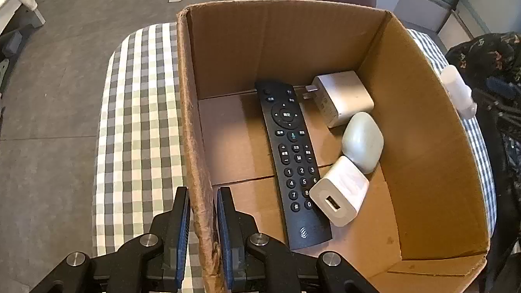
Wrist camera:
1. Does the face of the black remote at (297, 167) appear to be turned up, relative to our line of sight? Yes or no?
yes
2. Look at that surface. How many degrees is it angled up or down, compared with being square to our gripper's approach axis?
38° up
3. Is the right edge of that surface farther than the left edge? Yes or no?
yes
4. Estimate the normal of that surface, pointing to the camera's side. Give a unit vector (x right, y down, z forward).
(0.17, -0.33, -0.93)
